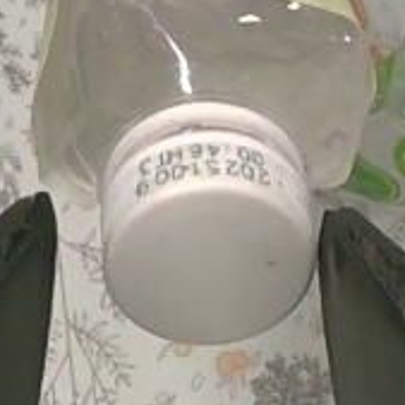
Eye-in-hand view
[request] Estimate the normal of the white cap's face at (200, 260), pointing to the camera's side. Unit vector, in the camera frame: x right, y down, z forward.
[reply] x=0.03, y=0.63, z=-0.77
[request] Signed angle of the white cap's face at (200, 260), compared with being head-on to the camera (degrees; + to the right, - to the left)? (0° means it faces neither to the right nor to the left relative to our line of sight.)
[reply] 2
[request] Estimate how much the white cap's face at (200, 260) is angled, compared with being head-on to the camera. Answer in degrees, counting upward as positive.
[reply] -43
